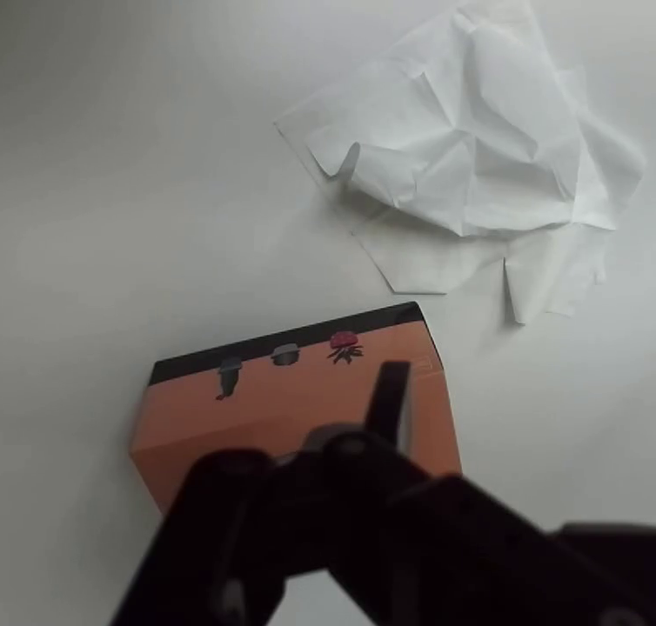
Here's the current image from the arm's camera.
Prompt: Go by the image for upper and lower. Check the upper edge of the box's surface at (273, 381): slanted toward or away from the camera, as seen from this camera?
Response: Away.

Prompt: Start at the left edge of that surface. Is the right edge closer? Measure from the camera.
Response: Yes.

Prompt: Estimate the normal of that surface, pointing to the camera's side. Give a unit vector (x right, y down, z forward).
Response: [-0.24, -0.85, -0.47]

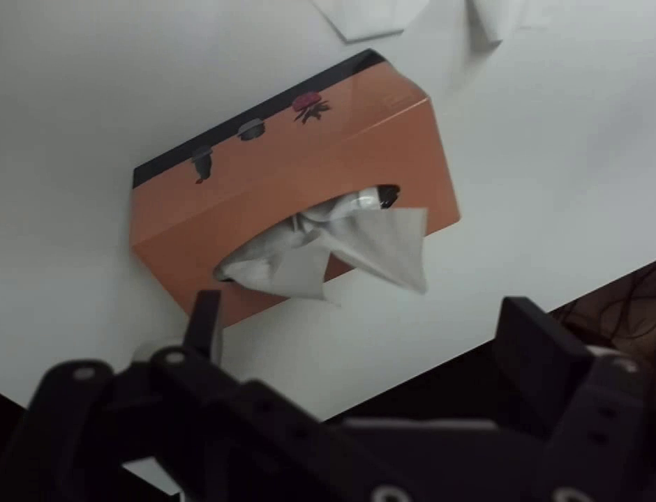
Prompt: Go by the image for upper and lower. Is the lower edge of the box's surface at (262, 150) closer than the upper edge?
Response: Yes.

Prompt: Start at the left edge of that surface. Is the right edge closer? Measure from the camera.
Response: Yes.

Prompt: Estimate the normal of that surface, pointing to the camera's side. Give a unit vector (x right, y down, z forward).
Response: [-0.34, -0.68, -0.65]

